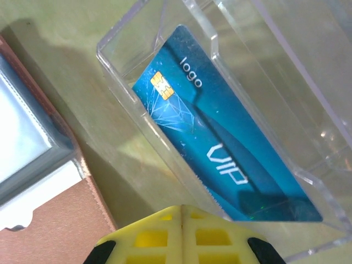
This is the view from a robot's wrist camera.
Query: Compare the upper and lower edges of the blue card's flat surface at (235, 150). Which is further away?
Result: lower
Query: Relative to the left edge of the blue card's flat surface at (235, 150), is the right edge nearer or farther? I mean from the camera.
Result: nearer
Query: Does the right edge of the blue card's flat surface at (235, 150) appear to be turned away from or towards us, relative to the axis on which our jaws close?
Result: towards
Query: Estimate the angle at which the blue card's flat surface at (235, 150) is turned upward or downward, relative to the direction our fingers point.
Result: 6 degrees down
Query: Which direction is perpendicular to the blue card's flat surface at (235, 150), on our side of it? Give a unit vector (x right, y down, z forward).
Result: x=-0.49, y=0.46, z=-0.74
